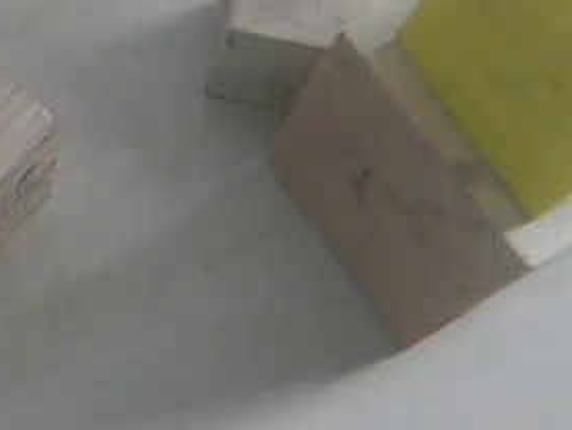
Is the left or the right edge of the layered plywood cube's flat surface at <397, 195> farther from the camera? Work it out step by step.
Normal (right, down, forward): (-0.76, 0.48, -0.43)
Result: The left edge
